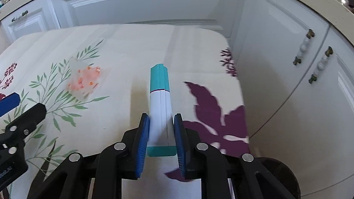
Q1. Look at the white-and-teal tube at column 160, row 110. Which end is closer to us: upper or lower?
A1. Lower

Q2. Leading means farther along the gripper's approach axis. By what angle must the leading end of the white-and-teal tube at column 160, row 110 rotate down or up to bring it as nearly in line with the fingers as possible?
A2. Turn it 41° down

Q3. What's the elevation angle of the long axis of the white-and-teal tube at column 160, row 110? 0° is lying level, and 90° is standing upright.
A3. 9°

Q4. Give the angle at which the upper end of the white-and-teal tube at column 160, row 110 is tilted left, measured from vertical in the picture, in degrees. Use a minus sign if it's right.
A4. 1

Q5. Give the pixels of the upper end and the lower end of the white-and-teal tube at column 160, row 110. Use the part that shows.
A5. column 160, row 63 and column 161, row 156

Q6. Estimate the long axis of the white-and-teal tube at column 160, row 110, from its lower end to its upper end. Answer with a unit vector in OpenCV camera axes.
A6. [-0.07, -0.89, 0.46]

